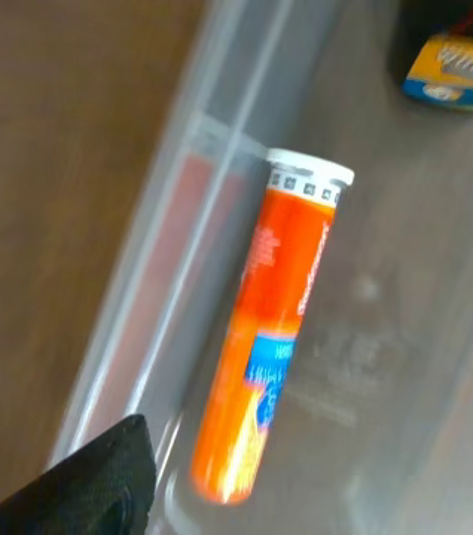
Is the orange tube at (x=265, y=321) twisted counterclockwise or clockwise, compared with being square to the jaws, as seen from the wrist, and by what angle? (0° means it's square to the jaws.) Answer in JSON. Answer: {"direction": "clockwise", "degrees": 18}
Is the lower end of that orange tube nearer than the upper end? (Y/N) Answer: N
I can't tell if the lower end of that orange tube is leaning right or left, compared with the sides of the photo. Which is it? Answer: Left.
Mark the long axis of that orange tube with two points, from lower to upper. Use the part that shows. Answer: (x=211, y=501) and (x=315, y=157)
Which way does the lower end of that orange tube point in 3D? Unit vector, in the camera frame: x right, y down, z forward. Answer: (-0.27, 0.94, 0.19)
